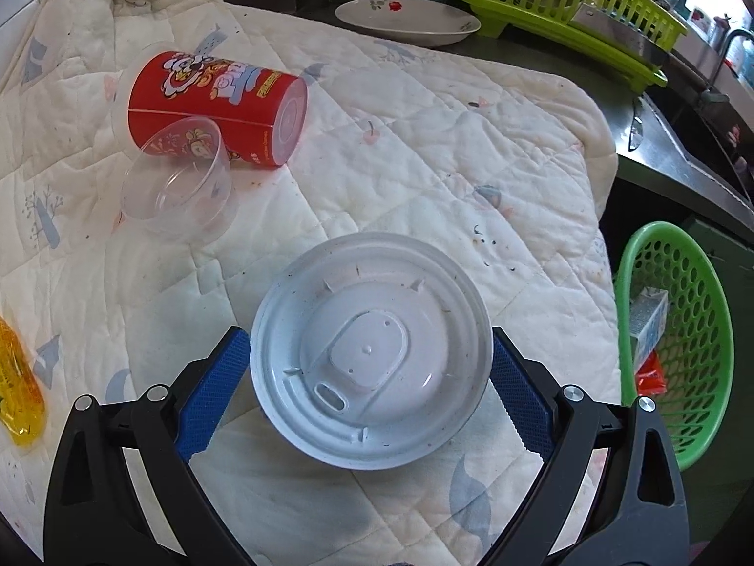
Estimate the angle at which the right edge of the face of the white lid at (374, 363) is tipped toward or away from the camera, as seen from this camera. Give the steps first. Normal (right, down, forward): (-0.02, -0.36, -0.93)
Result: toward by 2°
